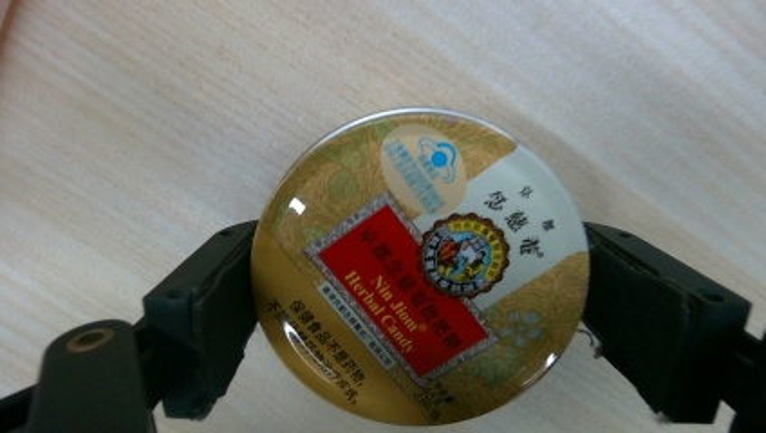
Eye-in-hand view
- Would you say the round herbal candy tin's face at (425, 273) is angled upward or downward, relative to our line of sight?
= down
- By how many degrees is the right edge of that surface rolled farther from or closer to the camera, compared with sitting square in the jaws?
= 2° closer
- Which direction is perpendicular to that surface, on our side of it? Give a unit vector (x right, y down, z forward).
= x=-0.04, y=0.23, z=-0.97
